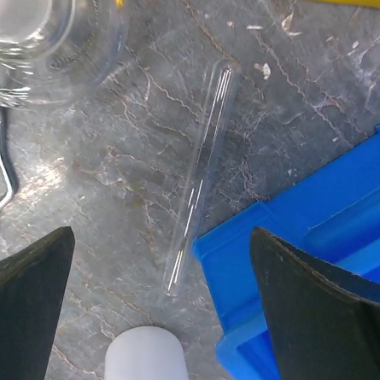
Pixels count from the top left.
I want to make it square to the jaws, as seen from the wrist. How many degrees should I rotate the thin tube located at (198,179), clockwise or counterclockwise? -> Turn it 12 degrees counterclockwise.
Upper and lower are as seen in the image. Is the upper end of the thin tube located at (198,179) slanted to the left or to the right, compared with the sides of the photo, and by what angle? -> 14 degrees to the right.
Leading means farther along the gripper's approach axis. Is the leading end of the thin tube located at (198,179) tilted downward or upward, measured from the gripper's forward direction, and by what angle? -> 63 degrees upward.
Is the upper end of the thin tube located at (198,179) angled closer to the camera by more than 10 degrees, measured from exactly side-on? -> Yes.
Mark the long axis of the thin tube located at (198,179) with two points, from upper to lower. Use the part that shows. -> (228,58) and (170,295)
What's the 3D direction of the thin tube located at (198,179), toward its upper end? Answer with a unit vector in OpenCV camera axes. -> [0.21, -0.91, -0.36]
